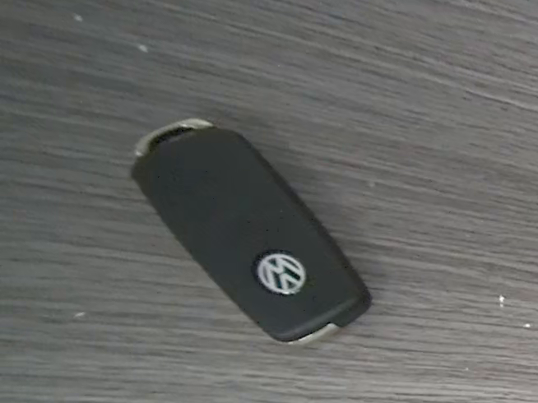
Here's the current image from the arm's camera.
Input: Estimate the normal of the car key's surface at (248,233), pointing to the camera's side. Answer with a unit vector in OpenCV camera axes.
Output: x=-0.31, y=-0.34, z=-0.89
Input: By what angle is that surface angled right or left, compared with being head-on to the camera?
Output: 21° left
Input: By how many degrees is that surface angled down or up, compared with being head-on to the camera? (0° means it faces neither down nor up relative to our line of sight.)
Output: 19° up
